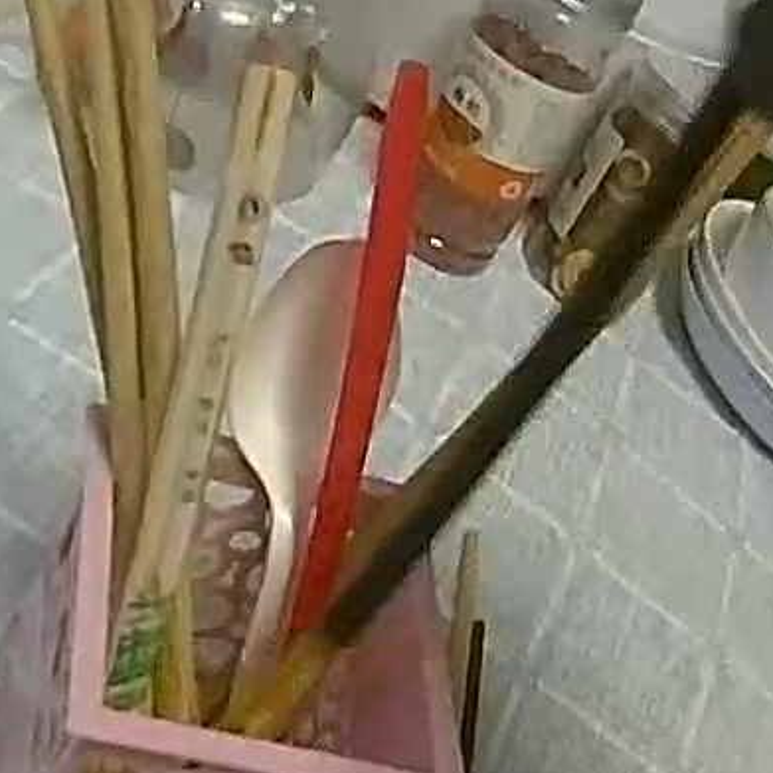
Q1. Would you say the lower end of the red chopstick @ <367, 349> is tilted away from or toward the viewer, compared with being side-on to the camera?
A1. away from the viewer

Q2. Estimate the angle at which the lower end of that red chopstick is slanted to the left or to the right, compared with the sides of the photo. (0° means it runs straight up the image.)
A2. 11° to the left

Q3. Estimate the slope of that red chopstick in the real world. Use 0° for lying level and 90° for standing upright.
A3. 61°

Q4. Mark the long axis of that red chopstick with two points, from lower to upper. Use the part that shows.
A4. <304, 634> and <414, 63>

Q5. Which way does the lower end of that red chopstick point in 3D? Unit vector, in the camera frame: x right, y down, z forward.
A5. x=-0.21, y=0.95, z=0.25

